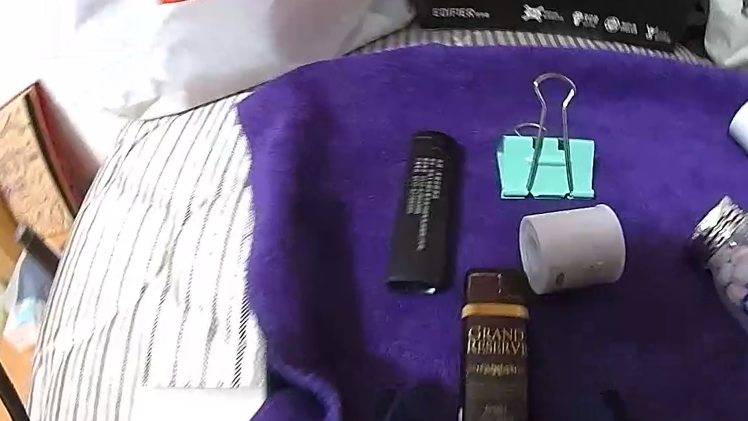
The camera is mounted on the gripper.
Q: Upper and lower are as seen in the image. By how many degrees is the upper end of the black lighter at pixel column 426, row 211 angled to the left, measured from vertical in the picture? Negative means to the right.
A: -8
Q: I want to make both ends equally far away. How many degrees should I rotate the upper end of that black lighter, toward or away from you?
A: Turn it 41 degrees toward me.
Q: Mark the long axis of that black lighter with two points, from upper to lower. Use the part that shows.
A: column 439, row 131 and column 415, row 292
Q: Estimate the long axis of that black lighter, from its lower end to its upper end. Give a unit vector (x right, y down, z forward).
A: (0.18, -0.77, 0.61)
